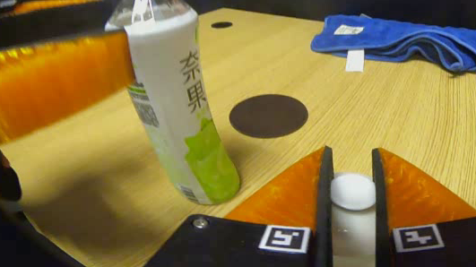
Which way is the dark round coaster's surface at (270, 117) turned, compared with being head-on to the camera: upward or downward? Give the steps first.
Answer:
Normal (right, down, forward): (-0.18, -0.74, -0.65)
Result: Up.
